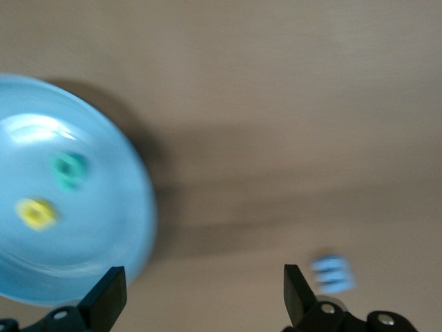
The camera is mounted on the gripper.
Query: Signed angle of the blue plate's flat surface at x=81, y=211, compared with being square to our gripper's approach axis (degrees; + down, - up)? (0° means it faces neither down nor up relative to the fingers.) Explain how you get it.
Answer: Normal (right, down, forward): (-0.08, 0.26, -0.96)
Fingers: (0.01, -0.08, 1.00)
Result: 11
